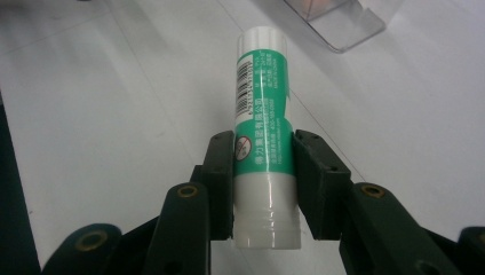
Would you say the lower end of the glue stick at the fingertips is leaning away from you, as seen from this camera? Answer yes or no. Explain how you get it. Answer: Ends: lower [267, 249]; upper [260, 26]
Axis, upper to lower (right, down, forward): (0.00, 0.95, -0.30)
Result: No
